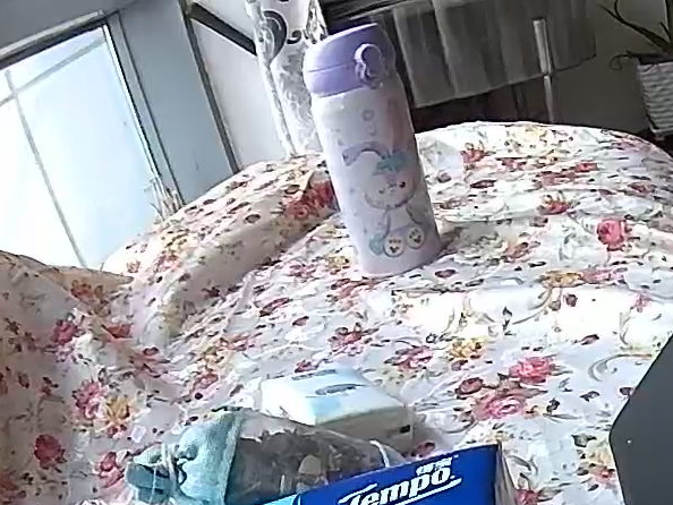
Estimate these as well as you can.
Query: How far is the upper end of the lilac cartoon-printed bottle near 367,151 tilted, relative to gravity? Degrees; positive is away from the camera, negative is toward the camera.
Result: 2
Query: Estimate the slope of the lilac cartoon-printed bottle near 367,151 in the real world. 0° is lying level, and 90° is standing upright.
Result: 87 degrees
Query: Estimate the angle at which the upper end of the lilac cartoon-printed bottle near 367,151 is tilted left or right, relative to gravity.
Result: left by 1 degree
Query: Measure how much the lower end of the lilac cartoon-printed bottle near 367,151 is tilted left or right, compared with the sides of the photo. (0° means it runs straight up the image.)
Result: right by 15 degrees
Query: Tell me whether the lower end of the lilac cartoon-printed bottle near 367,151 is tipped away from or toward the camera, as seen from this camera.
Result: away from the camera
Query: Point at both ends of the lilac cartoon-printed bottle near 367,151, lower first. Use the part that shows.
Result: 403,273 and 336,31
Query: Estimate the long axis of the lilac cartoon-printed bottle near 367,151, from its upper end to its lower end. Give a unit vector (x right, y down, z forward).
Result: (0.33, 0.89, 0.30)
